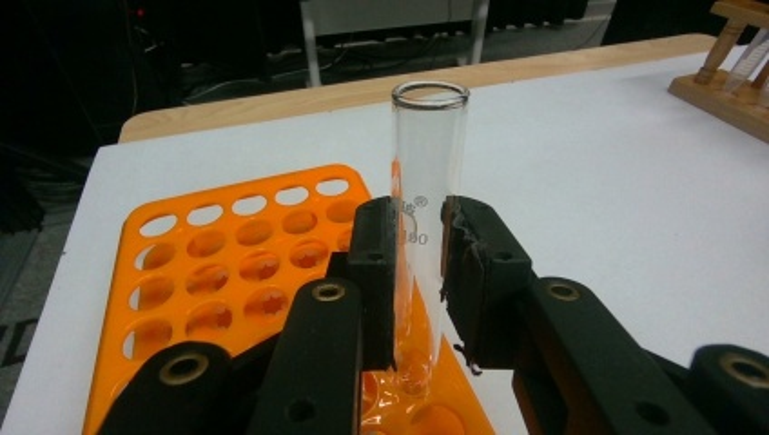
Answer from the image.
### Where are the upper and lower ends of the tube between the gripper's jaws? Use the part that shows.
(426, 82) and (416, 394)

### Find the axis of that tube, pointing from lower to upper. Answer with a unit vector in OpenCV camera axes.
[-0.03, -0.82, -0.58]

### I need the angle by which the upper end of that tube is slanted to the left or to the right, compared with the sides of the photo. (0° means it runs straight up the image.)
2° right

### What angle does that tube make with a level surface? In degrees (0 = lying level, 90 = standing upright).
82°

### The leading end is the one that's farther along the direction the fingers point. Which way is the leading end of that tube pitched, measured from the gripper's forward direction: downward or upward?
down

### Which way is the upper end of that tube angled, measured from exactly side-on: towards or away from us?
towards

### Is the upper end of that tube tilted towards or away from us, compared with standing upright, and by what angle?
8° away

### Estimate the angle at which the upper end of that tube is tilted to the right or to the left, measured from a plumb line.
3° left

